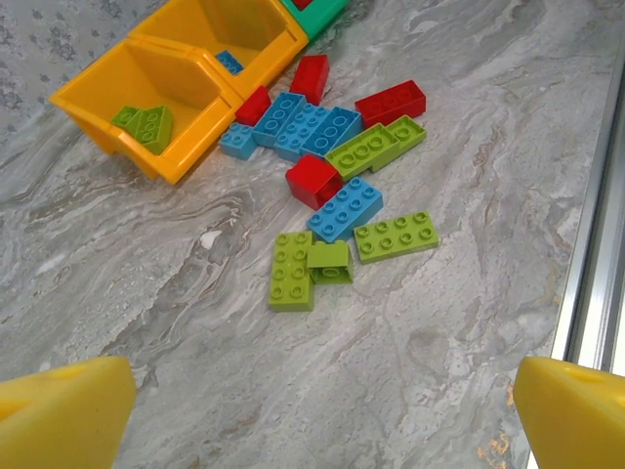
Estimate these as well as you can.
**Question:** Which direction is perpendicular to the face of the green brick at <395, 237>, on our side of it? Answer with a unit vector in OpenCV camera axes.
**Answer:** (-0.23, -0.52, -0.82)

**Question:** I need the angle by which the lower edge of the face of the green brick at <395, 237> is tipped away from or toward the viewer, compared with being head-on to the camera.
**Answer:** 31 degrees toward the viewer.

